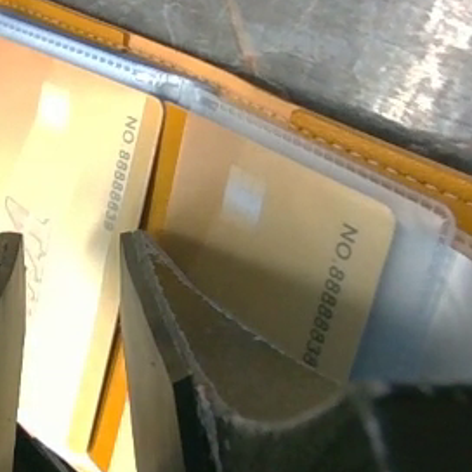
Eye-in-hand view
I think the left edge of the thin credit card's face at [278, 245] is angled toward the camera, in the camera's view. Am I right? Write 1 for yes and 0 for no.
0
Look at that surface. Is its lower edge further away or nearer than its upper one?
further away
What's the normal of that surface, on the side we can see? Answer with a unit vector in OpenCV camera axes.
[-0.56, 0.16, -0.81]
